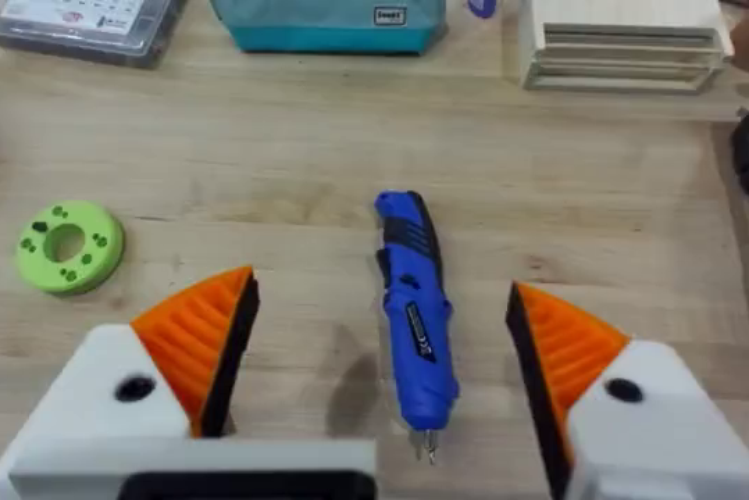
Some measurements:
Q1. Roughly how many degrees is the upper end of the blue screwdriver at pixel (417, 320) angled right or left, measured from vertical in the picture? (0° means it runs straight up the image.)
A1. left by 6 degrees

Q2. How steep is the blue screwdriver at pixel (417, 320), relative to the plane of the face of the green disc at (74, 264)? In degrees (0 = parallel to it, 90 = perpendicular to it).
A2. 3 degrees

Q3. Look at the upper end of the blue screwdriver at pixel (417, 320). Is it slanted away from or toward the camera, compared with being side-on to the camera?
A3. away

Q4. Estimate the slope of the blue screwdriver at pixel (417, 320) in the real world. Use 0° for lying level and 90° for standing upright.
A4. 2 degrees

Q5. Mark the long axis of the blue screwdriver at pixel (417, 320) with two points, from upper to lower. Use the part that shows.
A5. (403, 190) and (431, 463)

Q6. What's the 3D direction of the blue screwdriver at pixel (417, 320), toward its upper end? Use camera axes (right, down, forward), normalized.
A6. (-0.07, -0.92, 0.39)

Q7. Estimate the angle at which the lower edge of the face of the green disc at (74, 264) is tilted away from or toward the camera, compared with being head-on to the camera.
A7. toward by 22 degrees

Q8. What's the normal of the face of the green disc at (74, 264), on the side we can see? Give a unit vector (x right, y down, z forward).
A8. (0.00, -0.35, -0.94)

